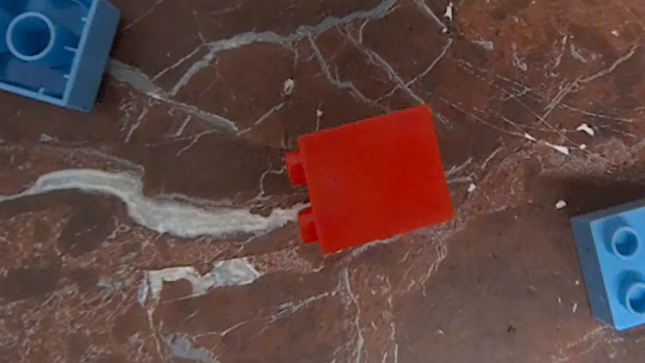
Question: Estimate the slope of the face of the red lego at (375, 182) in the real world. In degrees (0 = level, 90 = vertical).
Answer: 1°.

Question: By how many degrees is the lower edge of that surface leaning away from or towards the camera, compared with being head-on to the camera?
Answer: Away from the camera by 1°.

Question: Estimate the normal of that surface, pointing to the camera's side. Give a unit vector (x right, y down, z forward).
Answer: (-0.03, 0.01, -1.00)

